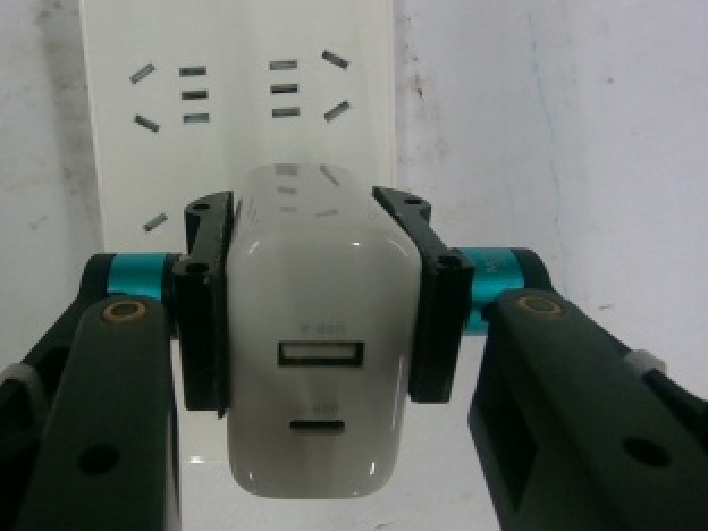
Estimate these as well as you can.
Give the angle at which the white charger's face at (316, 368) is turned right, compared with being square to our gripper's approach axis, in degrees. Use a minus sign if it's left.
-1
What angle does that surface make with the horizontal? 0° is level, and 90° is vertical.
10 deg
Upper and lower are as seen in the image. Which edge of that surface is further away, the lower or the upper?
lower
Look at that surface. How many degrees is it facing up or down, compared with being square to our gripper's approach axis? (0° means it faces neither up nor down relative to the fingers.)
1 deg down
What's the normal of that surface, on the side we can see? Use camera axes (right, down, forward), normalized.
(0.16, 0.34, -0.93)
